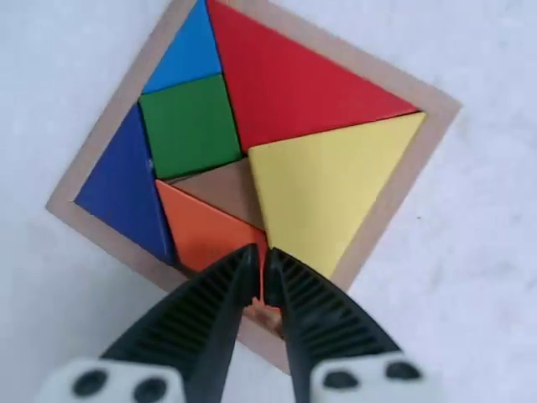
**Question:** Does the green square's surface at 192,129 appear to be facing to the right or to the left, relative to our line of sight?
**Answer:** Left.

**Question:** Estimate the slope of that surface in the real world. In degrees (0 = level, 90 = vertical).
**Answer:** 1°.

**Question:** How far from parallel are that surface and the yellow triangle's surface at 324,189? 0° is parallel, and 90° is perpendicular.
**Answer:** 3°.

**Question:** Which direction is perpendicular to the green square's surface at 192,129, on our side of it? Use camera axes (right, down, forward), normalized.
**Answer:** [-0.12, -0.04, -0.99]

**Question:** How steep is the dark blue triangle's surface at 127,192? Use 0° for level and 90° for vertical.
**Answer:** 3°.

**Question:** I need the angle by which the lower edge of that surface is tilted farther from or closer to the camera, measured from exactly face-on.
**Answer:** 3° closer.

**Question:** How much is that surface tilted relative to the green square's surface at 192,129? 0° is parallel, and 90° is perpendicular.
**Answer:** 2°.

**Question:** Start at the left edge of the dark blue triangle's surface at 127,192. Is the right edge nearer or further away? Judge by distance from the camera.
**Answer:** Nearer.

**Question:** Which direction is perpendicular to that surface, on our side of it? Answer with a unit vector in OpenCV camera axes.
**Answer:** [-0.16, -0.02, -0.99]

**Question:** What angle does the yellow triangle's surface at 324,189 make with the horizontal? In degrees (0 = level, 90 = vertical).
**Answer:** 2°.

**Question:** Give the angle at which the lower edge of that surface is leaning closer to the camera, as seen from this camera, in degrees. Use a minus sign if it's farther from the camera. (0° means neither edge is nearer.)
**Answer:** 4

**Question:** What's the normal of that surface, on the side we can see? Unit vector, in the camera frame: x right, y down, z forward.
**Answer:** [-0.07, -0.04, -1.00]

